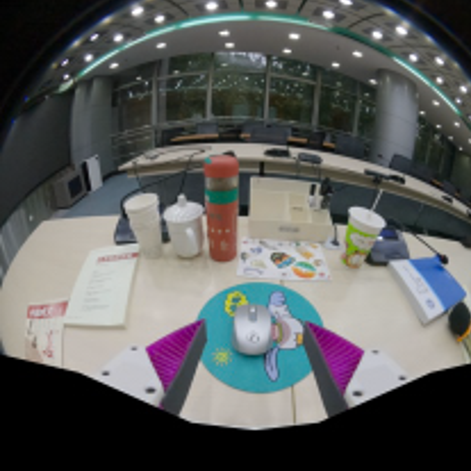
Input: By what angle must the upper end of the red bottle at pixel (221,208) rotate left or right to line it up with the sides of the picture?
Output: Turn it right by 1°.
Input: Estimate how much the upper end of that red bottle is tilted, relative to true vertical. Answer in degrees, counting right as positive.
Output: 1
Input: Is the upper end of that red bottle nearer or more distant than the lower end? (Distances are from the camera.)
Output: Nearer.
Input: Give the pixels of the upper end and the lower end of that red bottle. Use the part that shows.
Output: (222,155) and (223,260)
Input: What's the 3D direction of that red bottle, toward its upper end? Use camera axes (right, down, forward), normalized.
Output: (0.01, -0.87, -0.50)
